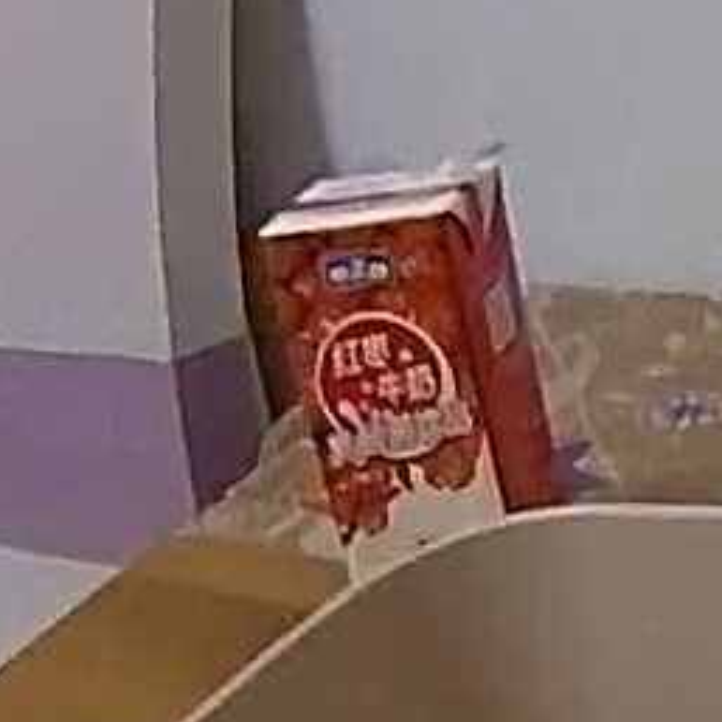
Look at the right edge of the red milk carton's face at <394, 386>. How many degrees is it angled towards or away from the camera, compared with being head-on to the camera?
towards by 26 degrees

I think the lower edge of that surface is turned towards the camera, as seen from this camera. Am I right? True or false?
false

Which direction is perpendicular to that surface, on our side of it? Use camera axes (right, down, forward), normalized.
x=-0.41, y=0.43, z=-0.80

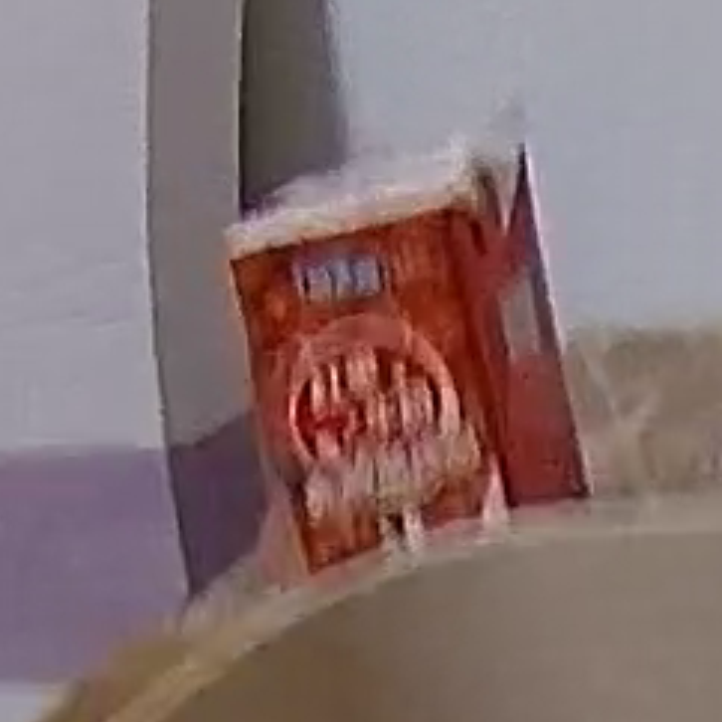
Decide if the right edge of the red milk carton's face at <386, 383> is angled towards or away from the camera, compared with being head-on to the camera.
towards

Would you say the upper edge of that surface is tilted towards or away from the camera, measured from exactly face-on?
towards

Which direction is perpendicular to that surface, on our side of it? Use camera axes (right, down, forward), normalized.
x=-0.43, y=0.39, z=-0.82

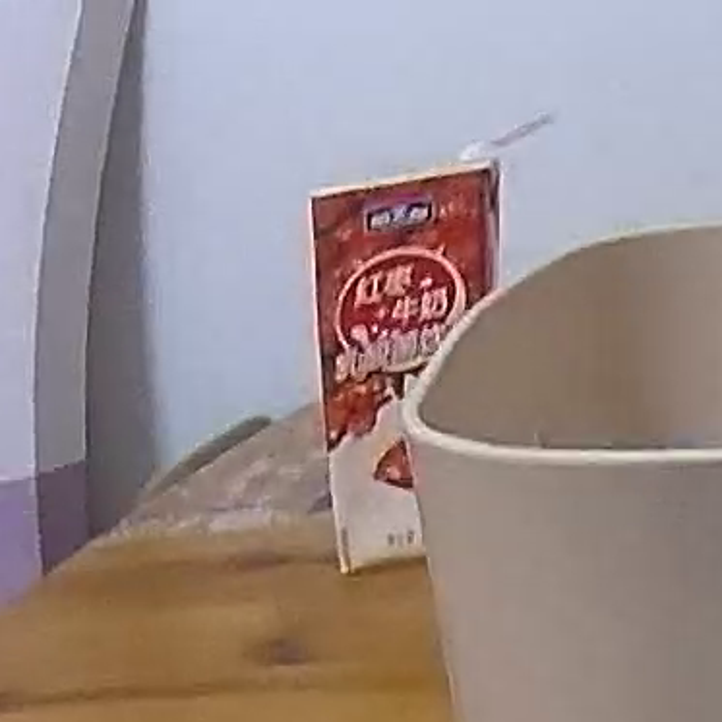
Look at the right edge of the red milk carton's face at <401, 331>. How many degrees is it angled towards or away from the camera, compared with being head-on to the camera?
towards by 10 degrees

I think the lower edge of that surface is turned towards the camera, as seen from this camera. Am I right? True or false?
false

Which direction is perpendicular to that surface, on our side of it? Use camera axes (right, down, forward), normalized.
x=-0.20, y=0.21, z=-0.96

